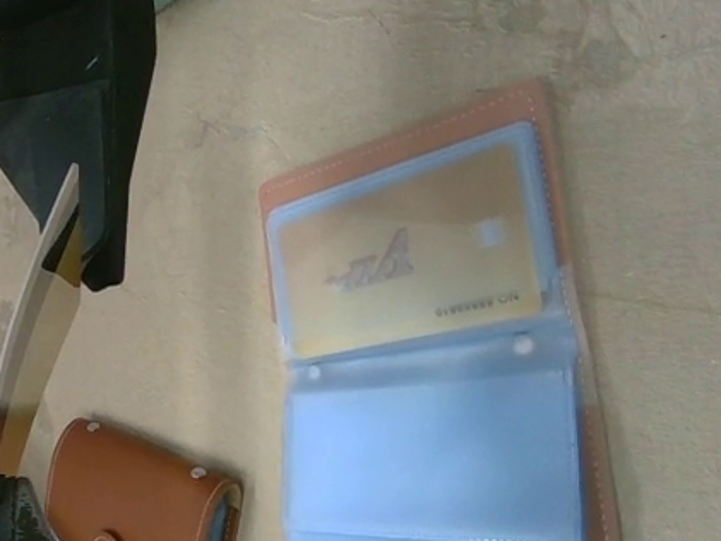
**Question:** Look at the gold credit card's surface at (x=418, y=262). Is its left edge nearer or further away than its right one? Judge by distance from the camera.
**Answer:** Further away.

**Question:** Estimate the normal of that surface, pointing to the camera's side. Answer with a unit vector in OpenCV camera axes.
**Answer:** [-0.50, -0.11, -0.86]

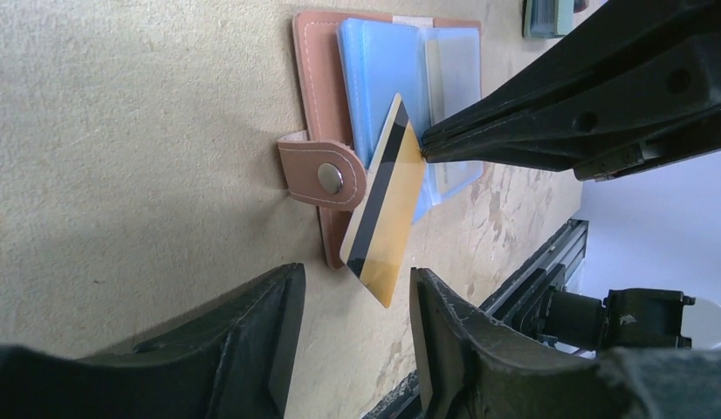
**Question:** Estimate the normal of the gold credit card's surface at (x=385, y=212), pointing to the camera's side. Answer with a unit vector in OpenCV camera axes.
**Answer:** [0.86, 0.03, -0.51]

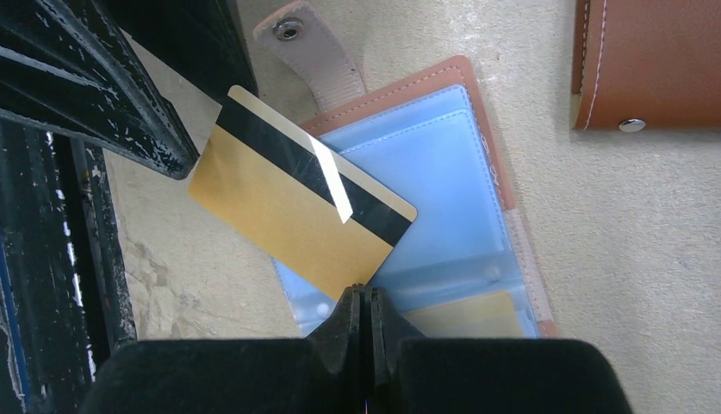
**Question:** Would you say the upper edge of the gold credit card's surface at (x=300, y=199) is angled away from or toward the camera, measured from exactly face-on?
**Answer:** Toward.

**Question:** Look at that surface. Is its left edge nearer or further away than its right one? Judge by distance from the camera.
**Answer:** Further away.

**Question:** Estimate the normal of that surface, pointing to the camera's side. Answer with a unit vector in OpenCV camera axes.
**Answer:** [-0.26, 0.23, -0.94]

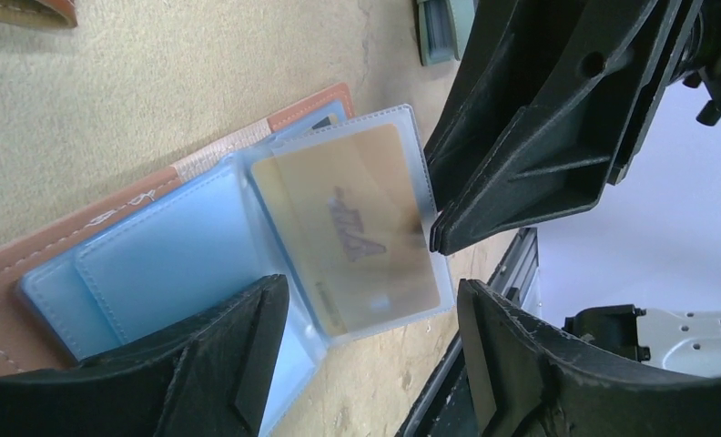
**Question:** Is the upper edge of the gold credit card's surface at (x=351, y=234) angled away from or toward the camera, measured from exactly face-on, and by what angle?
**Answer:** 24 degrees toward.

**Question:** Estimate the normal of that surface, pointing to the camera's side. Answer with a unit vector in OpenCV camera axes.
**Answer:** [0.03, 0.37, -0.93]

